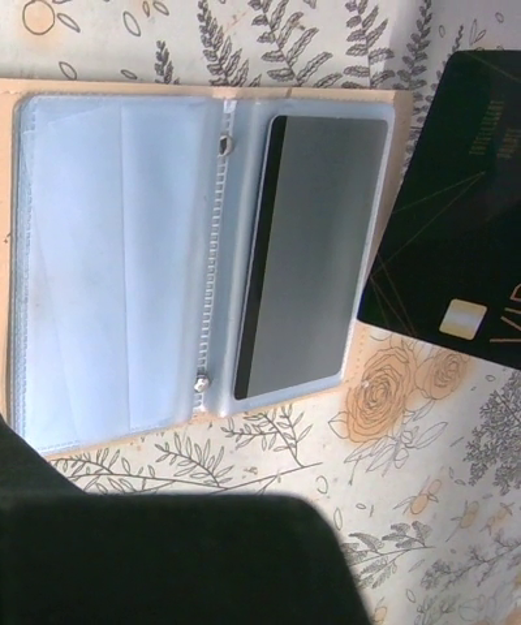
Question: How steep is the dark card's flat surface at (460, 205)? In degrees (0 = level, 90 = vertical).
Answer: 78°

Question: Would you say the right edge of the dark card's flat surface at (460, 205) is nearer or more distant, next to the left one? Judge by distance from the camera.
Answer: Nearer

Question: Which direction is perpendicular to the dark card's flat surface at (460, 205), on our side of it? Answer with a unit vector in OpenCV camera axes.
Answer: x=-0.49, y=0.02, z=-0.87

